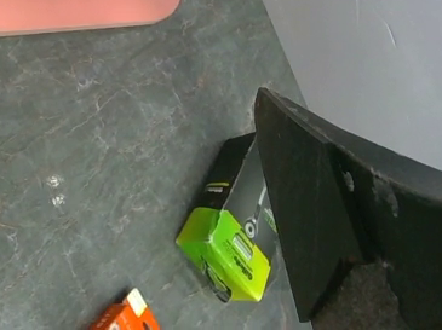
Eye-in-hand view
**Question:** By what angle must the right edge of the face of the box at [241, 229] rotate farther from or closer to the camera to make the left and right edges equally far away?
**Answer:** turn it closer to the camera by 51 degrees

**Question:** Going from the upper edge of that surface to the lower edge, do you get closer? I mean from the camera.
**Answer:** yes

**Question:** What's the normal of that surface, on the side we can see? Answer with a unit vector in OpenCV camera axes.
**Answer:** (0.75, -0.19, -0.63)

